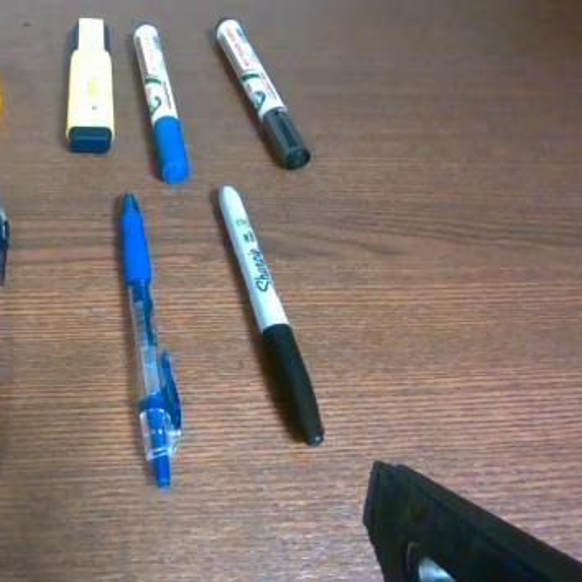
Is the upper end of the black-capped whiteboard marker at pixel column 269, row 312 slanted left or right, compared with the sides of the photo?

Left

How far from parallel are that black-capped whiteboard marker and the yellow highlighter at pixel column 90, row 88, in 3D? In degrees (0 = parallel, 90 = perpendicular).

7°

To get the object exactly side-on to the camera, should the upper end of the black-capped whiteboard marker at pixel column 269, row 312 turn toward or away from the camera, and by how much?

Turn it 28° toward the camera

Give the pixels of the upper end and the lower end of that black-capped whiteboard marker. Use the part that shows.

column 224, row 187 and column 316, row 444

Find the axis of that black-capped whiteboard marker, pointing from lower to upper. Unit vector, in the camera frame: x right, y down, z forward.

[-0.31, -0.83, 0.46]

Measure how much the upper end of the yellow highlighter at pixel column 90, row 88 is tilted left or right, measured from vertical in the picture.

0°

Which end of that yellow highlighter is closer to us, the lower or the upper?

Lower

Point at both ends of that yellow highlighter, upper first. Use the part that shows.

column 90, row 18 and column 90, row 152

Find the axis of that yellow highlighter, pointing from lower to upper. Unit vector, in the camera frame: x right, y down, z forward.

[-0.20, -0.83, 0.52]

